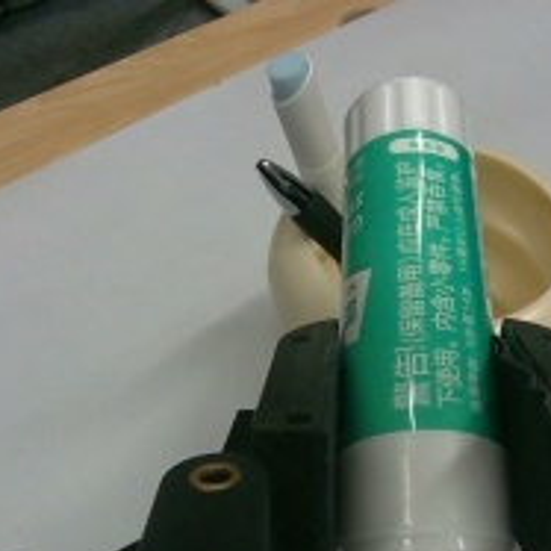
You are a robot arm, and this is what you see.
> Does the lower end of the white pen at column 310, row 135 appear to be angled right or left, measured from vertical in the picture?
right
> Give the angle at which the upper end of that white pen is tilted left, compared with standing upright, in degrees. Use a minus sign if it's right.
16
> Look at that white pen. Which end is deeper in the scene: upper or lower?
the lower end
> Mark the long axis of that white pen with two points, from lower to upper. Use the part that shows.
column 336, row 208 and column 282, row 56
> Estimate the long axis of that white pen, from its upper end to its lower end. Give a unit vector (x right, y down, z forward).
x=0.34, y=0.69, z=0.64
